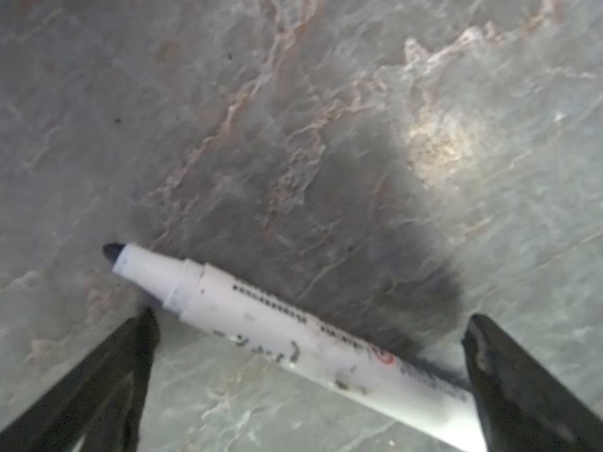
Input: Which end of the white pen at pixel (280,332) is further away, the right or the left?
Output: the right end
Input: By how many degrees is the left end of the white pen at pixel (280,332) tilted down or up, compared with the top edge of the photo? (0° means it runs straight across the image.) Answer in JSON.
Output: {"direction": "up", "degrees": 26}
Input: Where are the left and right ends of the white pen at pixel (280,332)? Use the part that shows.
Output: (104,245) and (487,434)
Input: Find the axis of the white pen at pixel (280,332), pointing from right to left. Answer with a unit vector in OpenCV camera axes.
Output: (-0.86, -0.44, -0.27)
